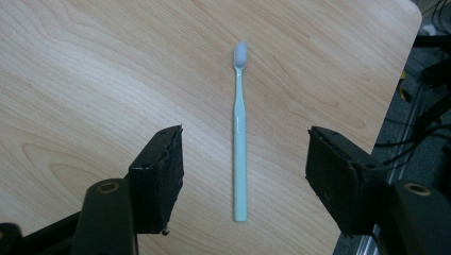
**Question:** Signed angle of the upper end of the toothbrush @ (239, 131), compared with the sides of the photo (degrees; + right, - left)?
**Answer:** -1

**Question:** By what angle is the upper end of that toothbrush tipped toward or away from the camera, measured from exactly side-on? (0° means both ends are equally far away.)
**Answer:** Away by 15 degrees.

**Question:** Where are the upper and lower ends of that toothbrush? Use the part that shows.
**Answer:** (239, 42) and (240, 221)

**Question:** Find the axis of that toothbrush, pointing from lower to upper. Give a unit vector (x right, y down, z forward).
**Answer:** (0.01, -0.97, 0.25)

